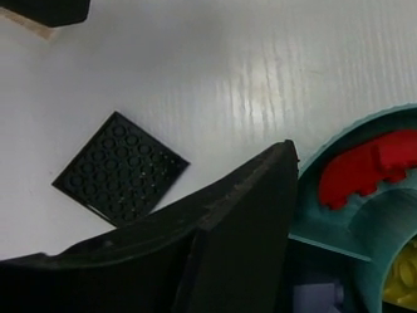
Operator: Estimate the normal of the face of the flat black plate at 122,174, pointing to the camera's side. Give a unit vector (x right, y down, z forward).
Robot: [-0.15, 0.03, -0.99]
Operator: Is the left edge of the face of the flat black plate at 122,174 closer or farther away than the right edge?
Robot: Farther away.
